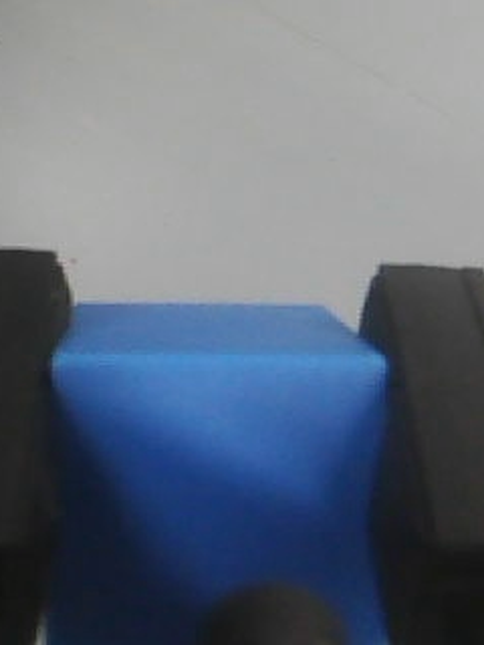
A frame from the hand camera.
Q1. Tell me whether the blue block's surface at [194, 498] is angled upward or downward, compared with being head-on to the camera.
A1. down

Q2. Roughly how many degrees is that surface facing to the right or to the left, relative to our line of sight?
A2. 3 deg right

